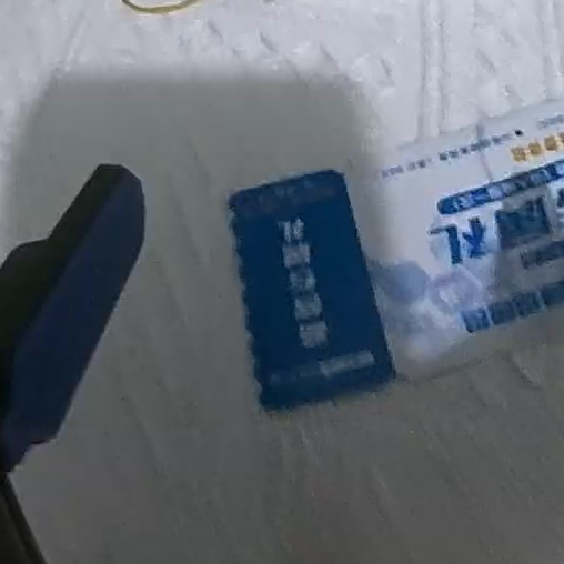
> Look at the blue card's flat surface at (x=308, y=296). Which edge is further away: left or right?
the left edge
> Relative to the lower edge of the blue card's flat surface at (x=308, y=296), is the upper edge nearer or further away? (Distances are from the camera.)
further away
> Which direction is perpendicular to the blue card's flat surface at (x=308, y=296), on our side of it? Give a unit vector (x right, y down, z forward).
(-0.26, -0.33, -0.91)
